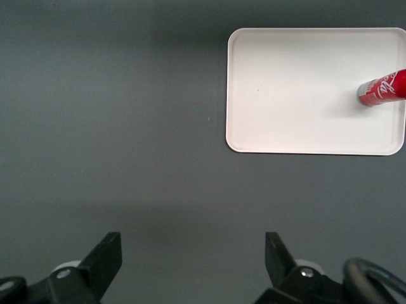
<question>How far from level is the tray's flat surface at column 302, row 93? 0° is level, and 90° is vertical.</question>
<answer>0°</answer>
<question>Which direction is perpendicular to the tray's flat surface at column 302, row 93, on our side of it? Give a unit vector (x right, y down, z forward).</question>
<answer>x=-0.07, y=0.06, z=-1.00</answer>
